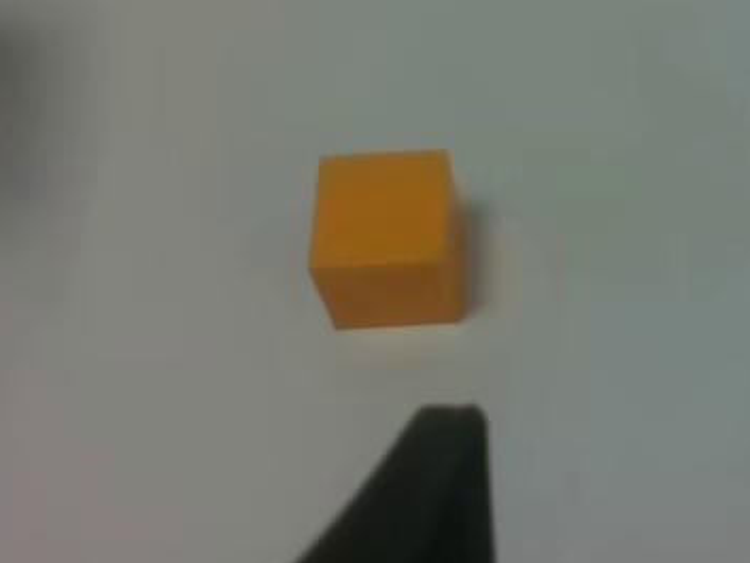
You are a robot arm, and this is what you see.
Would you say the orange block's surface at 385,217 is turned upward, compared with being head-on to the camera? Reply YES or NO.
YES

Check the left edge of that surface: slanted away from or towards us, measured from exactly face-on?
Away.

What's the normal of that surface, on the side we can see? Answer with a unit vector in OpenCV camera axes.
[-0.17, -0.48, -0.86]

